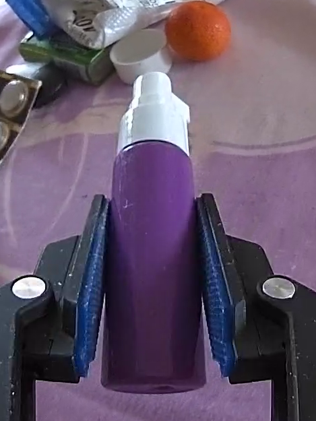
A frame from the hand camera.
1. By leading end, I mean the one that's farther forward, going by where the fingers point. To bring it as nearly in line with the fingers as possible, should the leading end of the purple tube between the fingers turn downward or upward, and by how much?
turn it 32 degrees downward
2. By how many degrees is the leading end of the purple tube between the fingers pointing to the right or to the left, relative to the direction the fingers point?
2 degrees to the right
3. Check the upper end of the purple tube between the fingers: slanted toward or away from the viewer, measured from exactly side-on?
away from the viewer
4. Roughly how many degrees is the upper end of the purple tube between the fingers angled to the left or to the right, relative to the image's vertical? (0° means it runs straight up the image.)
1 degree to the right
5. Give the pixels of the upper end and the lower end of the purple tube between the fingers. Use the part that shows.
(x=157, y=74) and (x=149, y=393)
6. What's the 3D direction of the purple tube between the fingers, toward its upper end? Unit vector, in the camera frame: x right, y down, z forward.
[0.02, -0.87, 0.49]
